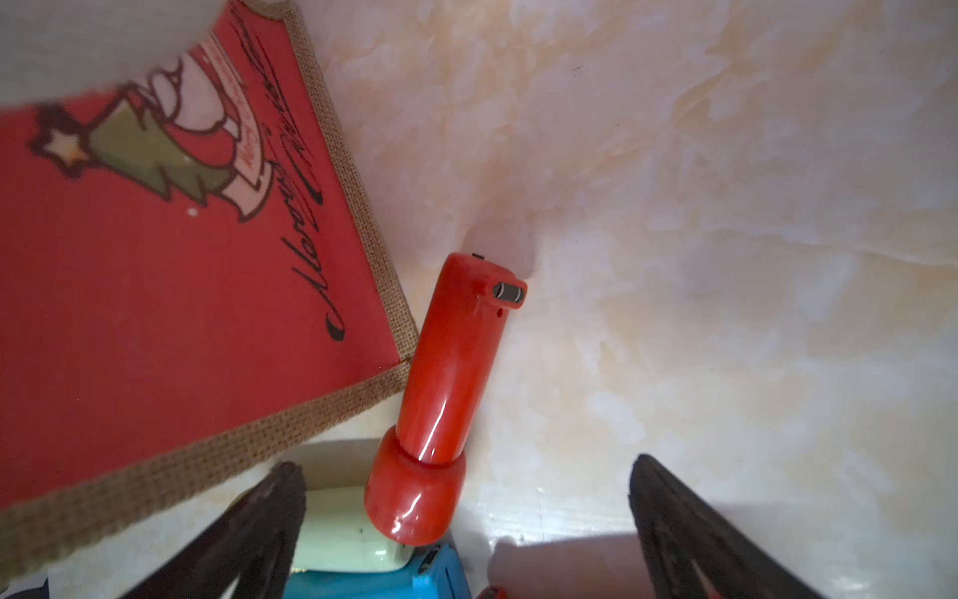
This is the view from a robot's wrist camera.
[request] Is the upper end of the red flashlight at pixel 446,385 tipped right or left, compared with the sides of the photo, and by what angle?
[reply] Right by 18 degrees
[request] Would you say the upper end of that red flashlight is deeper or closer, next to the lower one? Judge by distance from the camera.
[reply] Closer
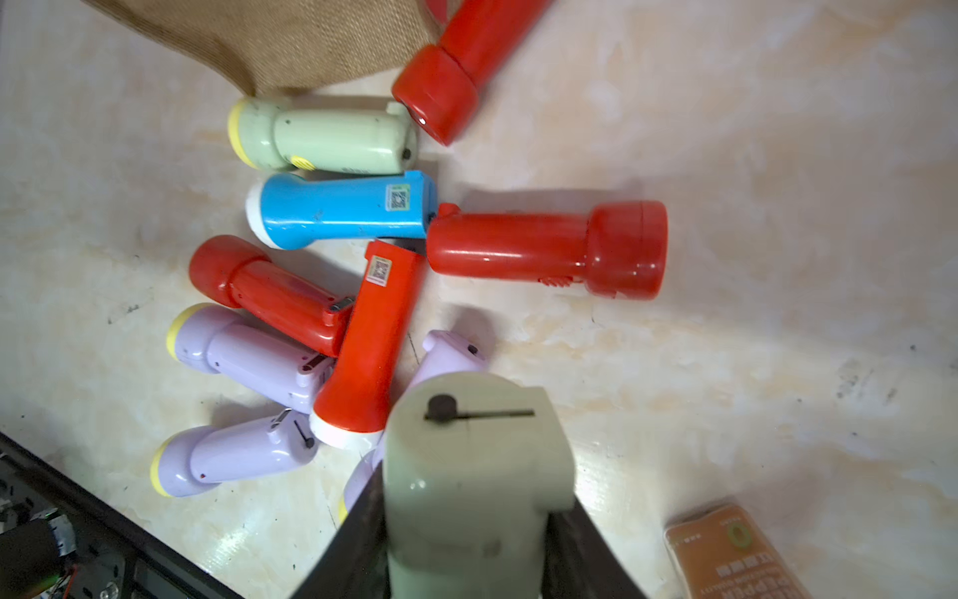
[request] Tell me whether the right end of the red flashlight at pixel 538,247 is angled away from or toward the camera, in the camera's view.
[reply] Toward
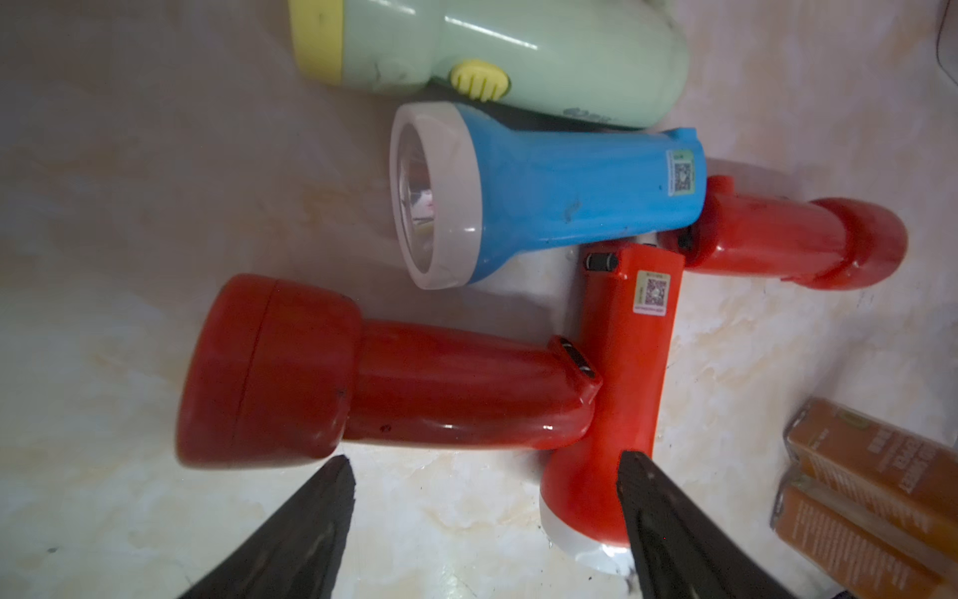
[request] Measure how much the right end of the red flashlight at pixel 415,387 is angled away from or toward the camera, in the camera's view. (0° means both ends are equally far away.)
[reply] Away by 28 degrees
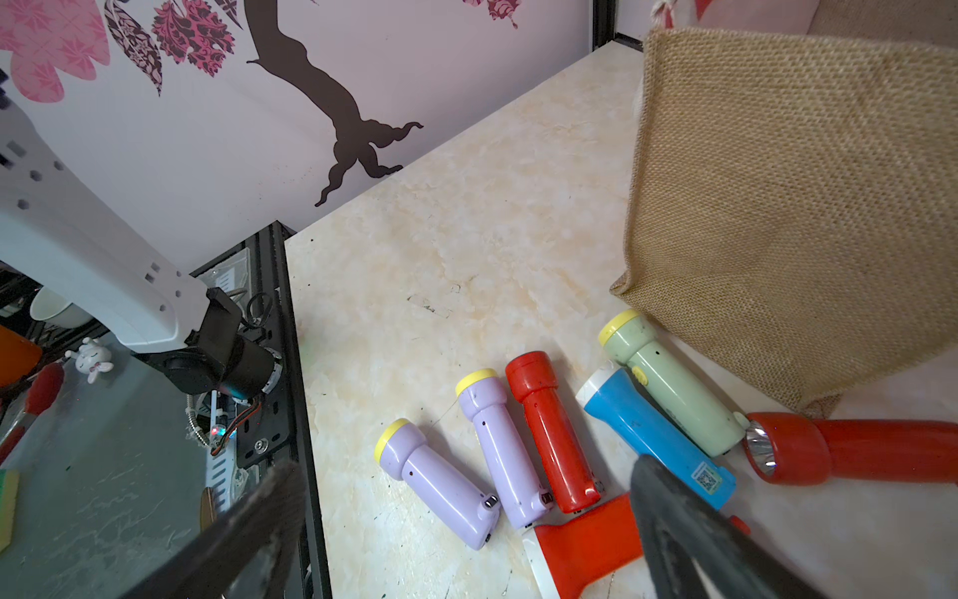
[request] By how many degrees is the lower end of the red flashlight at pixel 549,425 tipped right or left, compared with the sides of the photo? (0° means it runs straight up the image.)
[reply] Right by 21 degrees
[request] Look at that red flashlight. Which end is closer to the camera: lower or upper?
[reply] Lower
